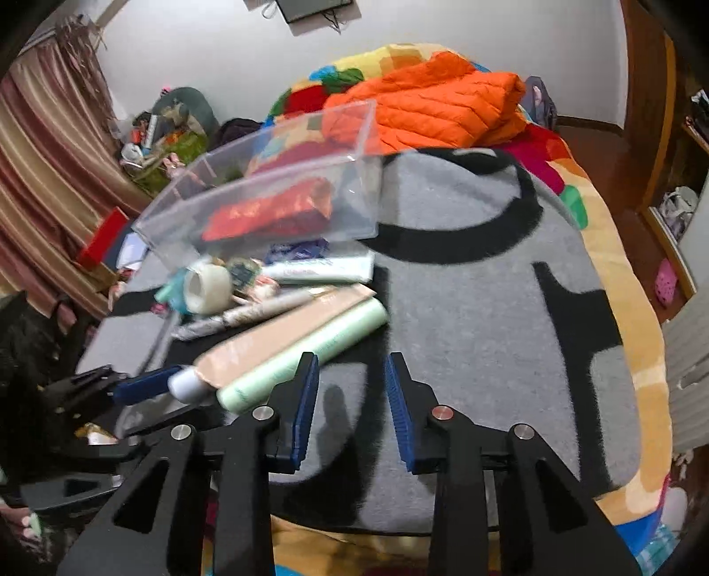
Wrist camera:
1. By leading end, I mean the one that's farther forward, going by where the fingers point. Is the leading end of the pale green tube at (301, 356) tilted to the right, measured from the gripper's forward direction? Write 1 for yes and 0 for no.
1
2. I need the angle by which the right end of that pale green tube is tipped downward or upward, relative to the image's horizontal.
Upward by 32 degrees.
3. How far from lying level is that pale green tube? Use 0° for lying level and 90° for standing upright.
0 degrees.
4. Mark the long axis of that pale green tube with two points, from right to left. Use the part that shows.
(382, 305) and (221, 405)
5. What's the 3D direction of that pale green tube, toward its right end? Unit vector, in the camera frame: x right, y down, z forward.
x=0.83, y=-0.53, z=0.17
